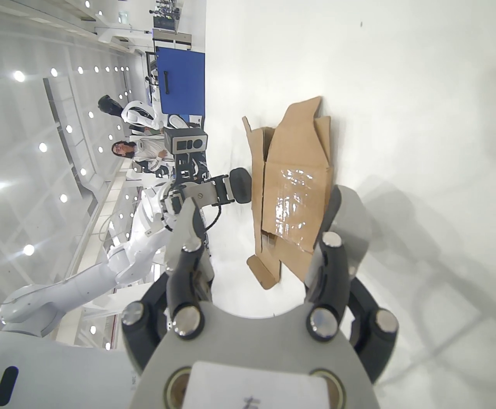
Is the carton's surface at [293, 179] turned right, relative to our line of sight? no
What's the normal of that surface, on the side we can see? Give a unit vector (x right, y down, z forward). [-0.87, 0.10, -0.48]
